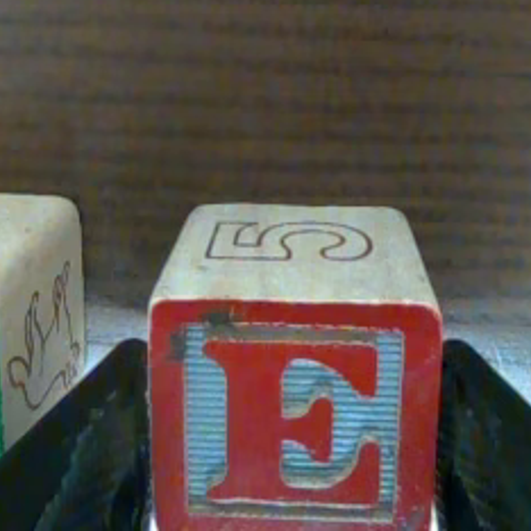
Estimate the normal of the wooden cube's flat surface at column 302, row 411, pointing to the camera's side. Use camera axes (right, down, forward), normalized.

[-0.04, 0.33, -0.94]

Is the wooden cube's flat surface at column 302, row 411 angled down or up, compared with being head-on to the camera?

down

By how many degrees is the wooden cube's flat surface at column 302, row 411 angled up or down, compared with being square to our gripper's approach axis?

up by 18°

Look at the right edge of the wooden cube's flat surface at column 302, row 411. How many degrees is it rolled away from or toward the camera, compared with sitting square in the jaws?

toward by 1°

